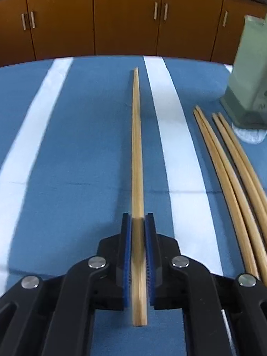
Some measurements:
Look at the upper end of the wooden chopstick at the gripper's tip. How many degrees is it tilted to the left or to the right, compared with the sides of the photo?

left by 1 degree

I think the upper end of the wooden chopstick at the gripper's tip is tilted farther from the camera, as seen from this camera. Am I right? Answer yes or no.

yes

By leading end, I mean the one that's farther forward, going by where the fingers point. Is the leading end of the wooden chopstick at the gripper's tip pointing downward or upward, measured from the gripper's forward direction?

up

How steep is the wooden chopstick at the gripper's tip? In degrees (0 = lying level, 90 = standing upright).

2 degrees

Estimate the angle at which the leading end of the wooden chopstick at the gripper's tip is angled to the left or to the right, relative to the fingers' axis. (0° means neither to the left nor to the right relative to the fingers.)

left by 1 degree

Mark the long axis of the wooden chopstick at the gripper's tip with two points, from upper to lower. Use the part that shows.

<135, 68> and <140, 325>

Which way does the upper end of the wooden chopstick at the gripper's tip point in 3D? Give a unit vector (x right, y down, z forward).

[0.00, -0.80, 0.60]

